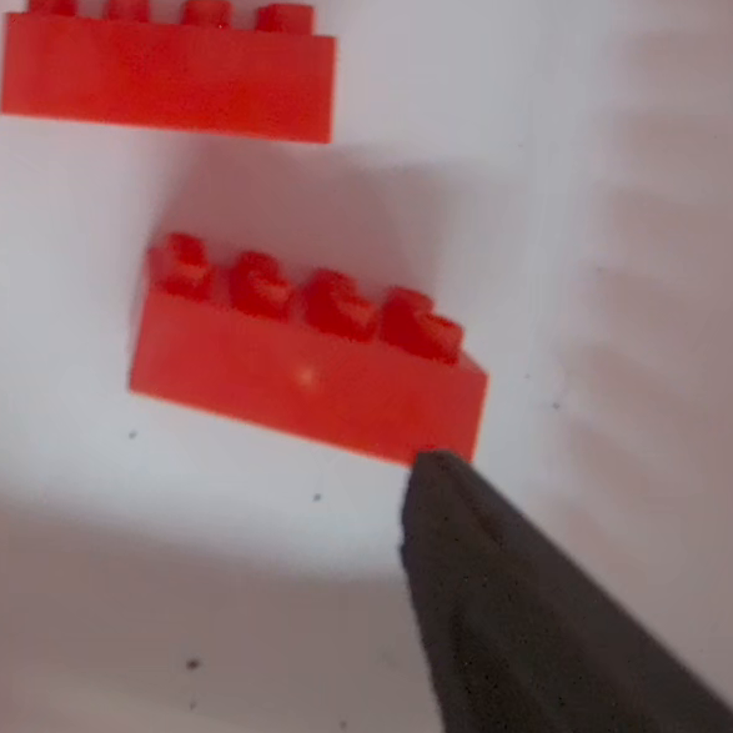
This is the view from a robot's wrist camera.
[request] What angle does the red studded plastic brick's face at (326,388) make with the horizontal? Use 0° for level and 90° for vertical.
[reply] 1°
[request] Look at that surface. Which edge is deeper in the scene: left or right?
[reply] right
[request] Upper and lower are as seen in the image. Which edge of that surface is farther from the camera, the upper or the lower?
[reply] lower
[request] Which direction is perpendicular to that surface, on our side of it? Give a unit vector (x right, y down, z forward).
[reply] [0.22, 0.33, -0.92]
